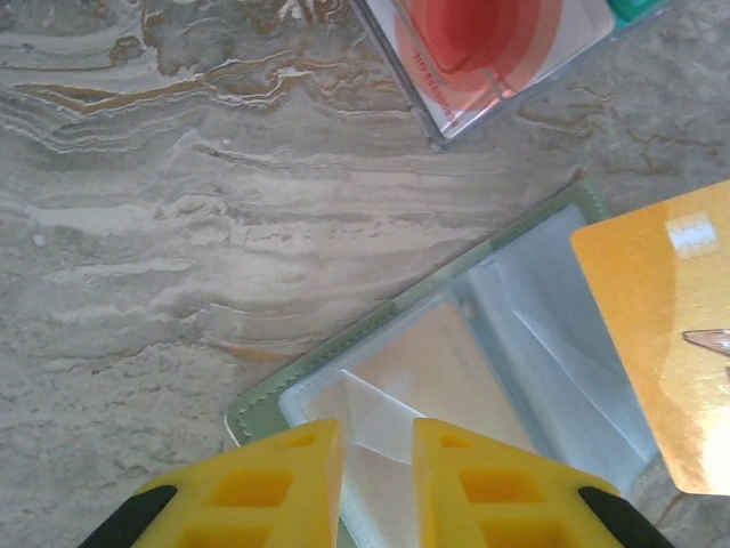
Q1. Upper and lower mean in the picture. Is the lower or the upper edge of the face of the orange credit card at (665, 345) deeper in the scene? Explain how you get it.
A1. Normal (right, down, forward): x=-0.58, y=0.32, z=-0.75
Result: lower

